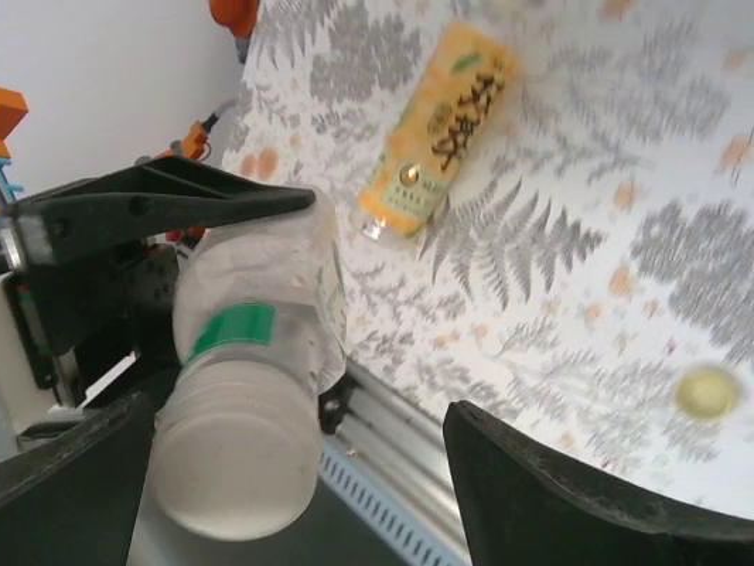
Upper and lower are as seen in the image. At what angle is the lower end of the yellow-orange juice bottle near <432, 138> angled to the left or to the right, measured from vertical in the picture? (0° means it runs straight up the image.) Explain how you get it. Ends: lower <385, 229>; upper <486, 34>
Result: 27° left.
